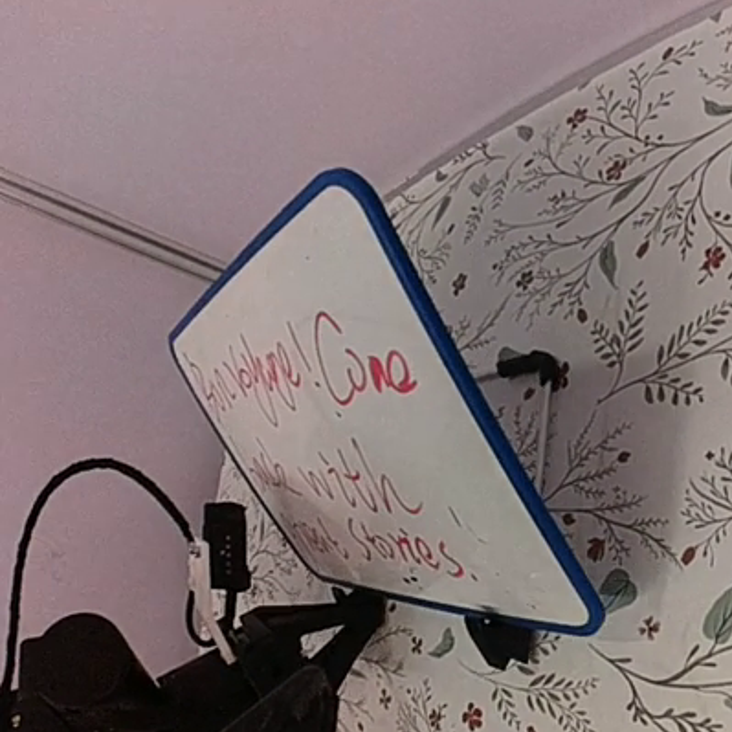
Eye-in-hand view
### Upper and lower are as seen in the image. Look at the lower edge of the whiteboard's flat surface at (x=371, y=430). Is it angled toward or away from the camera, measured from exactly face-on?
away from the camera

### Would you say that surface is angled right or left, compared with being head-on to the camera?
left

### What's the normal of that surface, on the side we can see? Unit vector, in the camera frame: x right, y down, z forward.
[-0.72, 0.48, -0.51]

